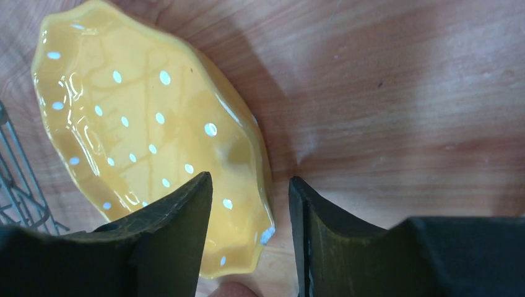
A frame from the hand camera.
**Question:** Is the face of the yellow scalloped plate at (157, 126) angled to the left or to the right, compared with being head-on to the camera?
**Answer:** To the left.

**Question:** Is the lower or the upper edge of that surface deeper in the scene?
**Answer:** The lower edge.

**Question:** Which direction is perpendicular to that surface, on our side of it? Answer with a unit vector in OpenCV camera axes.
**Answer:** [-0.43, 0.47, -0.77]

